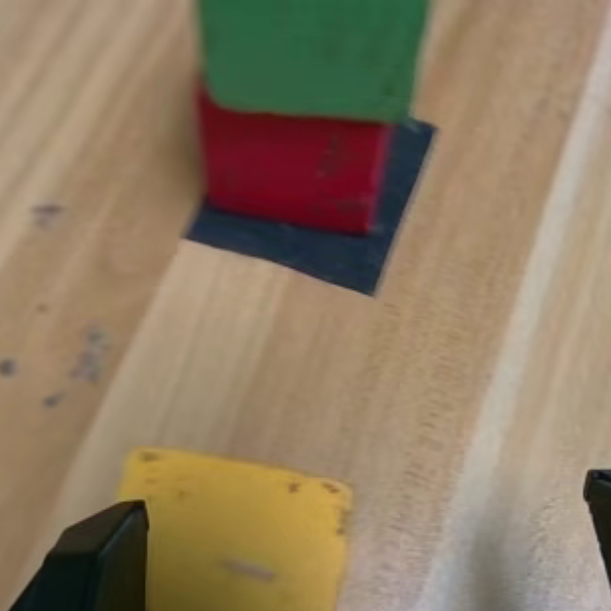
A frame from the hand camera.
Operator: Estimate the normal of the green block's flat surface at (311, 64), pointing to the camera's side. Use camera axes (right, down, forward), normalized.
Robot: [-0.13, 0.81, -0.57]
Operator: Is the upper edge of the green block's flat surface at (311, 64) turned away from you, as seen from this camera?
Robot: no
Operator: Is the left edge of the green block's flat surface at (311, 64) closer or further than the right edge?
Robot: further
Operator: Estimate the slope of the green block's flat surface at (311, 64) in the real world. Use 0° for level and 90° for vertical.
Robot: 85 degrees
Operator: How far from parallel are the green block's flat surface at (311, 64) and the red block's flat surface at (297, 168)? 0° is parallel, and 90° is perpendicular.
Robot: 5 degrees
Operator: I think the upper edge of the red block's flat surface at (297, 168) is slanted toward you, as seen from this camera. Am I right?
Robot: yes
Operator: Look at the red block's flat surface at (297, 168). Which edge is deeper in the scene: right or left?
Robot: the left edge
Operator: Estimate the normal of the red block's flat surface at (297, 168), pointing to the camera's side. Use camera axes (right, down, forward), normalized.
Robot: [-0.20, 0.83, -0.51]
